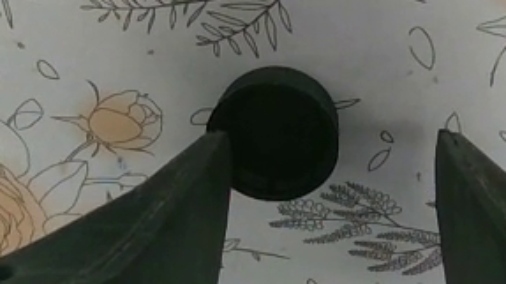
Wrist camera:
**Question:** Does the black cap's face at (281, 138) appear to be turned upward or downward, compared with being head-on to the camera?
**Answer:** downward

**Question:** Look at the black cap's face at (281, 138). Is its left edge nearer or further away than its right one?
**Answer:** further away

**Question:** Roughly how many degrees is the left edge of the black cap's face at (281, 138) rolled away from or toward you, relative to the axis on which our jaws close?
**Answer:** away from me by 4 degrees

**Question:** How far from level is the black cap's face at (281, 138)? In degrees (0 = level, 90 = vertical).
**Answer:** 12 degrees

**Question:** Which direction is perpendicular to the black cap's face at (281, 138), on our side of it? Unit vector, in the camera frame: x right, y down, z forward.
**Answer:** (-0.20, 0.32, -0.93)

